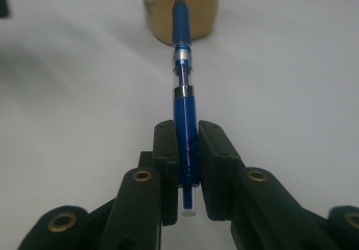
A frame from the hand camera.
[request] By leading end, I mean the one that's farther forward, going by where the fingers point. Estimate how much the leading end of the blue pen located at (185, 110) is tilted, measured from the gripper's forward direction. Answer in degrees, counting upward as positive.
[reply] 51
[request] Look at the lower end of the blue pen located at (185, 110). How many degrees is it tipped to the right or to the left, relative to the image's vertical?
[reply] To the right by 3 deg
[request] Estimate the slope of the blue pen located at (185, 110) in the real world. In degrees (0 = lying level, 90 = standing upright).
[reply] 18 deg
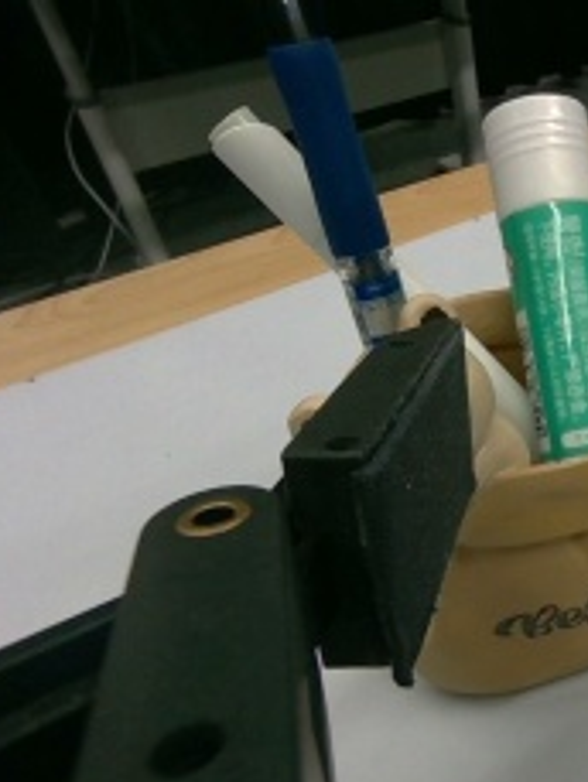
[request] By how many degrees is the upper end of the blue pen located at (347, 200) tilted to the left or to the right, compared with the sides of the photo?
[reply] To the left by 17 deg
